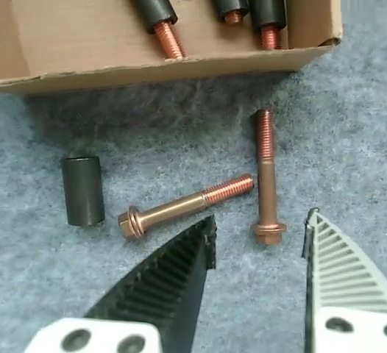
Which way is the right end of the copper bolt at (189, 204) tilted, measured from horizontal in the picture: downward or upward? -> Up
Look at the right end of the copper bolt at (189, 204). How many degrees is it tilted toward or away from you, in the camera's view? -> 0°
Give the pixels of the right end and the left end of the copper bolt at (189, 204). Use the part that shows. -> (253, 180) and (120, 229)
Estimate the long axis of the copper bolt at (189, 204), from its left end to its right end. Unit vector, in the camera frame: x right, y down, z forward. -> (0.94, -0.34, 0.04)
